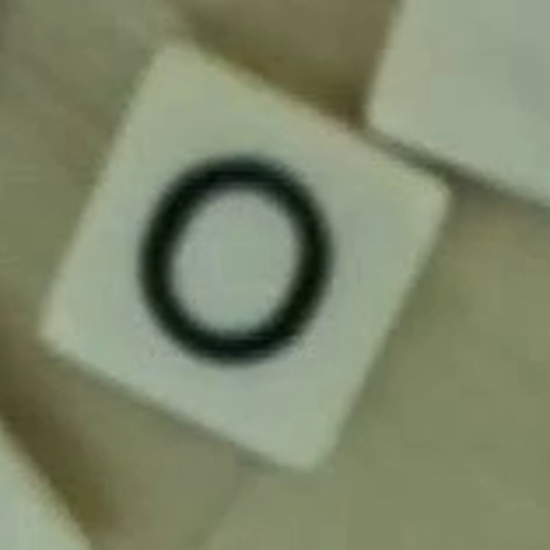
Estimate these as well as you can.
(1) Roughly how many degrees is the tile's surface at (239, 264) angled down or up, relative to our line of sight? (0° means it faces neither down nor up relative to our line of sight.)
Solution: down by 9 deg
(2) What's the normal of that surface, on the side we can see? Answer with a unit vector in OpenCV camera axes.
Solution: (-0.08, 0.16, -0.98)
